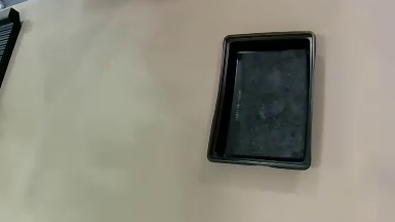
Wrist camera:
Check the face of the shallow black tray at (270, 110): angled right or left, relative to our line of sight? Left
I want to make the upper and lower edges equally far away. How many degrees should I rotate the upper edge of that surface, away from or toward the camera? Turn it 23° toward the camera
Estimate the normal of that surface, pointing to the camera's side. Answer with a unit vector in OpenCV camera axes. [-0.39, -0.38, -0.84]
